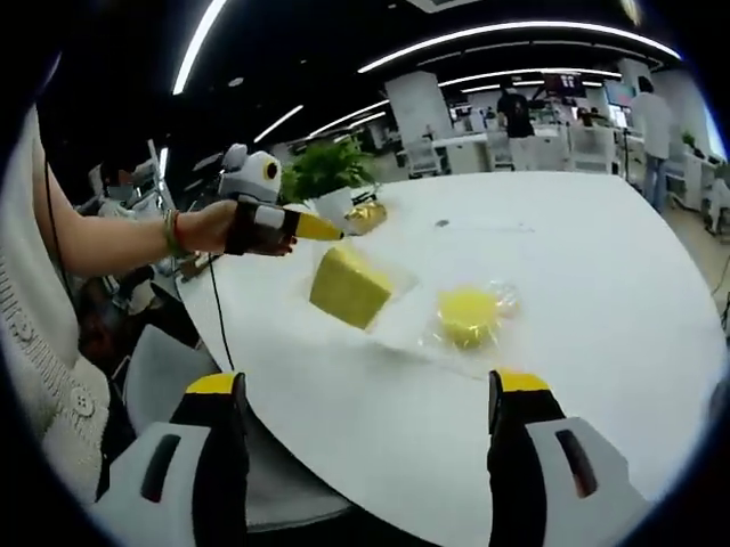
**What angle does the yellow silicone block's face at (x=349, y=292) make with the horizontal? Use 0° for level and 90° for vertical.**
76 degrees

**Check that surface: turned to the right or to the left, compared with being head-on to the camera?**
To the left

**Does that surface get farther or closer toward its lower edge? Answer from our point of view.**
Farther

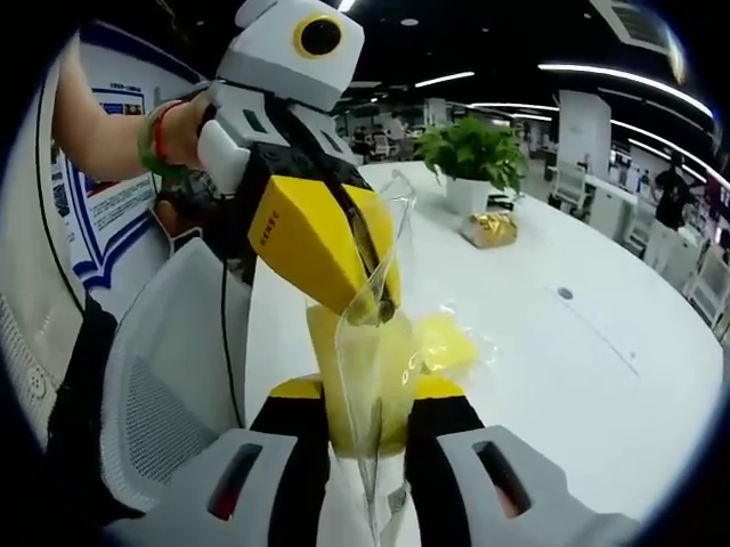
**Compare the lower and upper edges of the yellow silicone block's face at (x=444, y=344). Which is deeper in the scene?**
The upper edge

